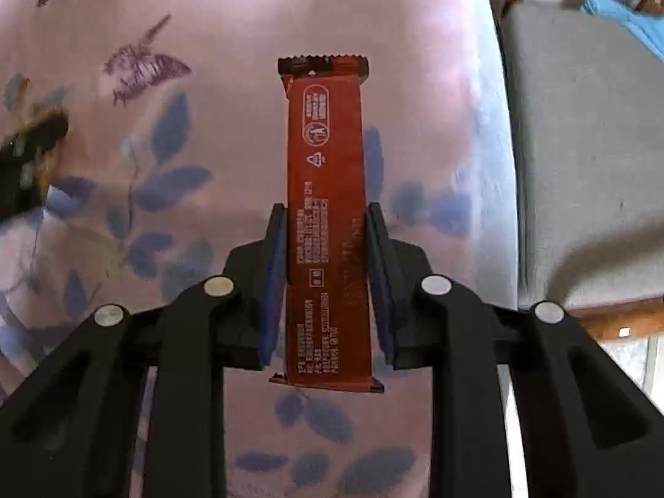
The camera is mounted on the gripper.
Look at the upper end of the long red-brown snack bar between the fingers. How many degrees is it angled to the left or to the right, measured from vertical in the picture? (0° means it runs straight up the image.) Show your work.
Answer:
Ends: upper <324, 54>; lower <332, 394>
Result: To the left by 1°
